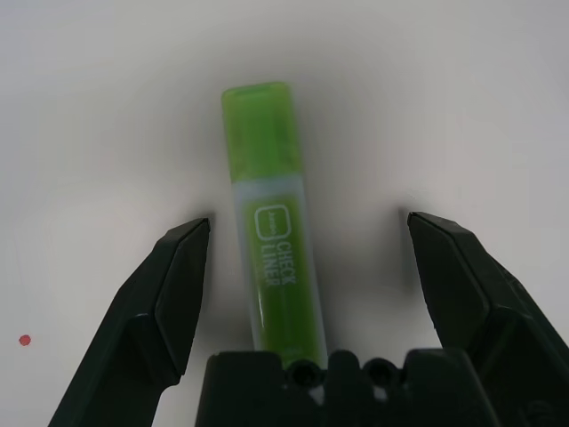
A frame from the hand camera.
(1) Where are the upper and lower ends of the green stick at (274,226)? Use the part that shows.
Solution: (255,84) and (294,371)
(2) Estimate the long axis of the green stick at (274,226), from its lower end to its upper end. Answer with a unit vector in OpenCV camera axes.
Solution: [-0.13, -0.99, 0.07]
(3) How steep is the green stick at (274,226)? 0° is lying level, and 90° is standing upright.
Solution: 2 degrees
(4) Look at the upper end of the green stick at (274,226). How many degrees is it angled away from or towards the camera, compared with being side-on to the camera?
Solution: Away from the camera by 2 degrees
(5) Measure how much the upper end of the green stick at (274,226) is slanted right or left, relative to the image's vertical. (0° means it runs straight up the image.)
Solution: Left by 8 degrees
